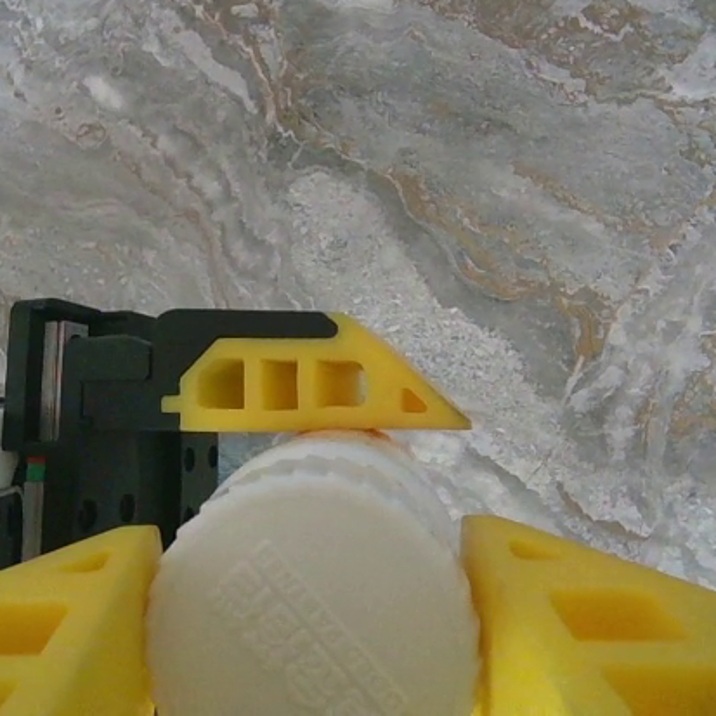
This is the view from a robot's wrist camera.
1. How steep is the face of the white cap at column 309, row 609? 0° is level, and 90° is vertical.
17 degrees
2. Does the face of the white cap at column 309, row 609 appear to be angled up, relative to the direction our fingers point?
yes
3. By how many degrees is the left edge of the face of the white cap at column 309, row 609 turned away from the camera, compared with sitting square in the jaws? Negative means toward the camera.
5
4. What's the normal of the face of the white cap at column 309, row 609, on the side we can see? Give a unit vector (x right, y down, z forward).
[-0.01, -0.12, -0.99]
